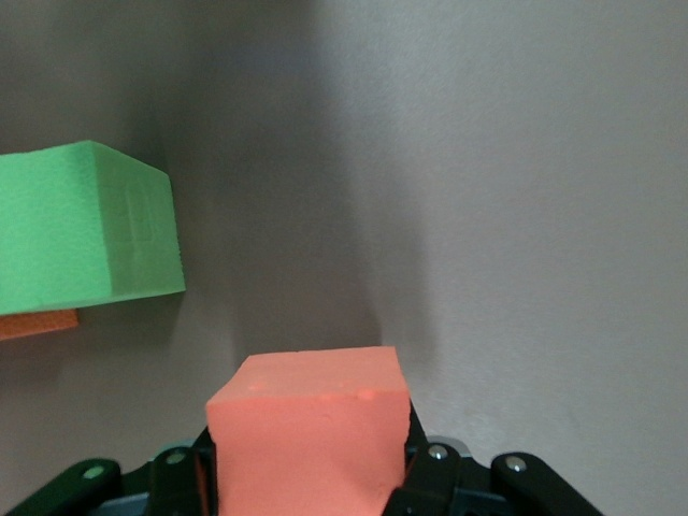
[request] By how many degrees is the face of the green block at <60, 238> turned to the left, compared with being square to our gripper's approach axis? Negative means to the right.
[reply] 3
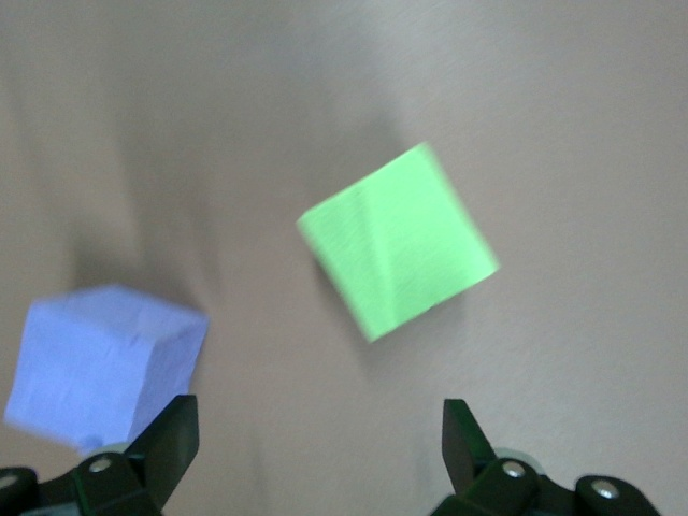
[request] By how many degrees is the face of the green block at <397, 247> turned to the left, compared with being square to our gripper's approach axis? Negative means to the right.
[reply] 5
